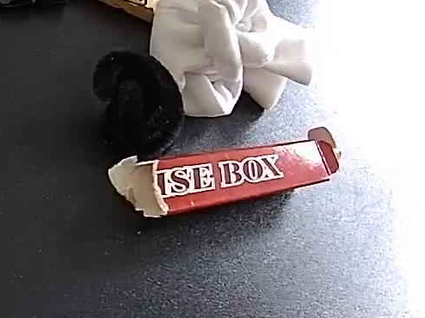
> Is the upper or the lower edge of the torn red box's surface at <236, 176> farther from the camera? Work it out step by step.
Normal (right, down, forward): x=0.55, y=-0.42, z=-0.72
Result: Upper
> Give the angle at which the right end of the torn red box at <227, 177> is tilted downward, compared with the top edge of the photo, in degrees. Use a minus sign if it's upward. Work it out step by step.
Ends: right <340, 156>; left <112, 197>
Result: -10
